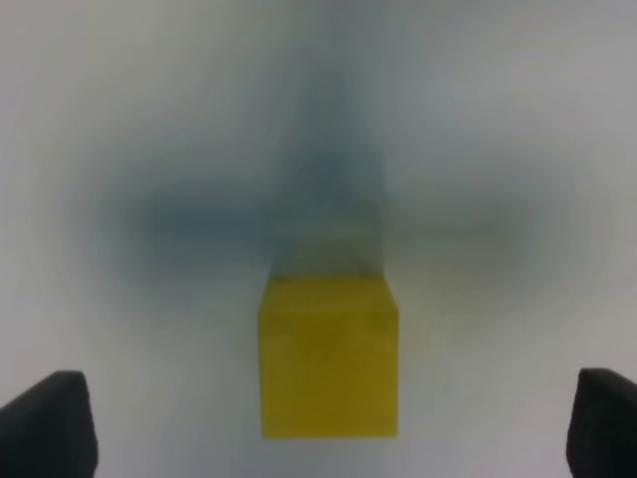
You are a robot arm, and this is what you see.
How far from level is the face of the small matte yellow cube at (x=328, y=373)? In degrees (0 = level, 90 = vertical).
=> 2 degrees
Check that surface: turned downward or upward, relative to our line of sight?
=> down
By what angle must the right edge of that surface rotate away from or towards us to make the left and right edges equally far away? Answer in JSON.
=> {"turn": "away", "degrees": 2}
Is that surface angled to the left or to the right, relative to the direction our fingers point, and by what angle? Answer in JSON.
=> {"direction": "left", "degrees": 2}
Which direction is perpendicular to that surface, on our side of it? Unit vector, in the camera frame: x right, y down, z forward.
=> (-0.05, 0.16, -0.99)
